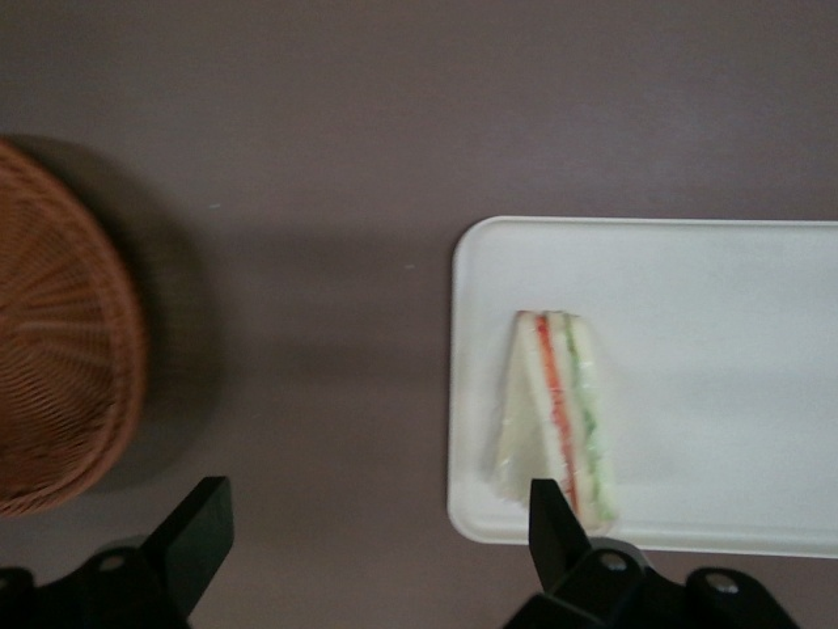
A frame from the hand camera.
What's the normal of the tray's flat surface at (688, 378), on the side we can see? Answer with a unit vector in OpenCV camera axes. [-0.06, 0.24, -0.97]
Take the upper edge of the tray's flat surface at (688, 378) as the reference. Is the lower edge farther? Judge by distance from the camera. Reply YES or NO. YES
